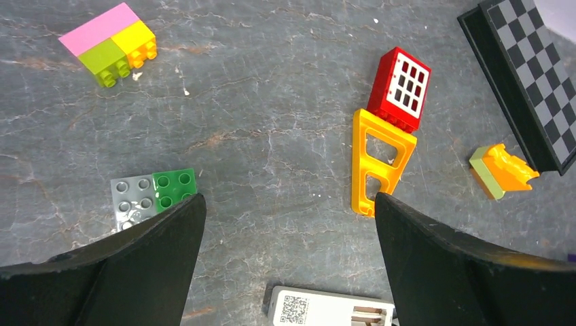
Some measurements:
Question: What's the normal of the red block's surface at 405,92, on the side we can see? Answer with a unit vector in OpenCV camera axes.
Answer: x=0.36, y=-0.13, z=-0.92

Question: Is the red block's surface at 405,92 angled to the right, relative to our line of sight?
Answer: Yes.

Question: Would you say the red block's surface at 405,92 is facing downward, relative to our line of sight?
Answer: No.

